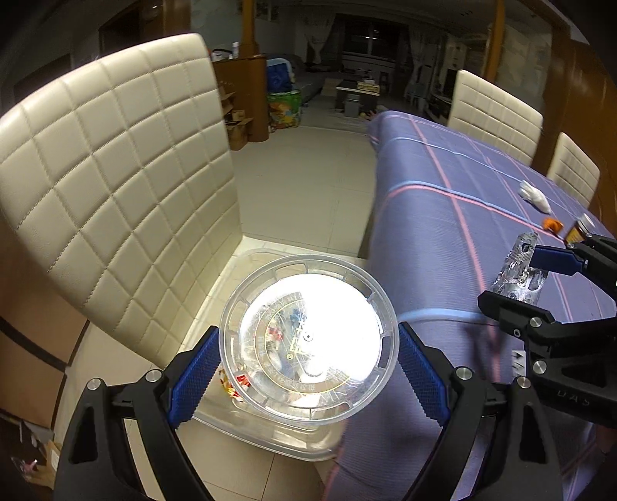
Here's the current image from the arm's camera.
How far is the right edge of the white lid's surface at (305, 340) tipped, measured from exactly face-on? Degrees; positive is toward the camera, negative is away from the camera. 3
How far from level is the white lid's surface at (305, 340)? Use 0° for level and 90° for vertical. 10 degrees
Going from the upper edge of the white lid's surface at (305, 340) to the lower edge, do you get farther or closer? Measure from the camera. Closer
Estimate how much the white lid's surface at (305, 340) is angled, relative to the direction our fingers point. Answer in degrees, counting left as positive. 5
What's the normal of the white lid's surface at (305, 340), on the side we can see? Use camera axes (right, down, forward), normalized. (-0.04, -0.53, -0.84)
